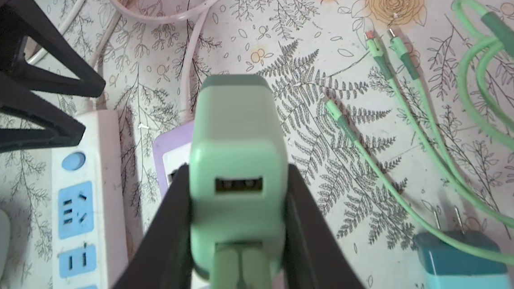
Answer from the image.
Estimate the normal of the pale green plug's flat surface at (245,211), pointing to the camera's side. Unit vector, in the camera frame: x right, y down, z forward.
[0.09, 0.51, -0.86]
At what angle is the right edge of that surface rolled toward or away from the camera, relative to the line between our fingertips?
1° away
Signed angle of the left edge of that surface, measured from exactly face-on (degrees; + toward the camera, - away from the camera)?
4
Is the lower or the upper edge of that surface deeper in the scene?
lower
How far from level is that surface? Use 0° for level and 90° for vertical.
33°
